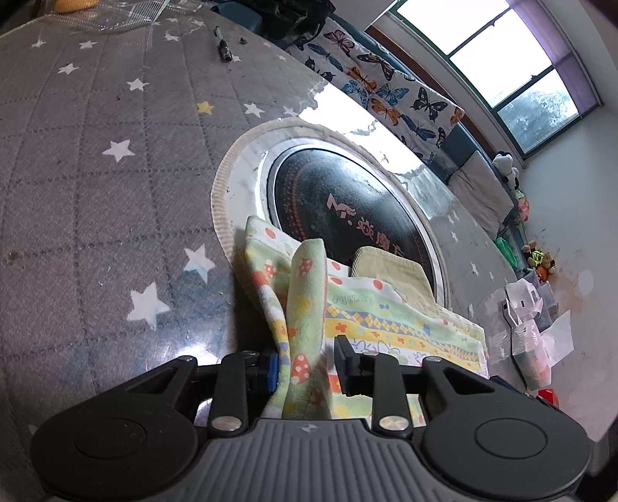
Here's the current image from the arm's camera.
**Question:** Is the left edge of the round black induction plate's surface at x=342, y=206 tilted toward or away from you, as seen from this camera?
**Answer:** Toward me

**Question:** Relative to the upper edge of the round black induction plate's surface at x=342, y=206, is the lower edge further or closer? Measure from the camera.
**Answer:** Closer

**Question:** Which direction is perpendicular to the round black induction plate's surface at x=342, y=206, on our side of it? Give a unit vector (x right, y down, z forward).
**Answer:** x=0.57, y=-0.47, z=-0.67

